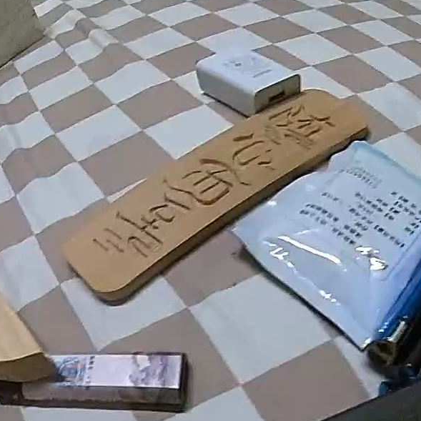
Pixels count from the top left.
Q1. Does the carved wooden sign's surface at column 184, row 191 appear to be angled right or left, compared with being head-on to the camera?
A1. Left

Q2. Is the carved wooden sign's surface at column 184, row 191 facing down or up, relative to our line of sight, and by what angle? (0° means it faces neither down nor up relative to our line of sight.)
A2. Up by 42 deg

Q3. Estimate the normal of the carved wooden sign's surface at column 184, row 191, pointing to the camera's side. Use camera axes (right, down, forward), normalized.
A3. (-0.10, -0.64, -0.76)

